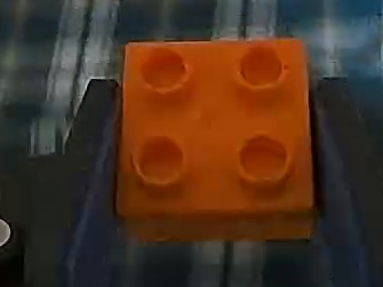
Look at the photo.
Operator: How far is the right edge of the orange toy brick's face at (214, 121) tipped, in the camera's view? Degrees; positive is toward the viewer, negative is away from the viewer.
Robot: 5
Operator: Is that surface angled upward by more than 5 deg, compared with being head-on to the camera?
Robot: yes
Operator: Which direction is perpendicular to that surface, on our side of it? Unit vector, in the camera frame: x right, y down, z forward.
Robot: x=-0.12, y=-0.30, z=-0.95
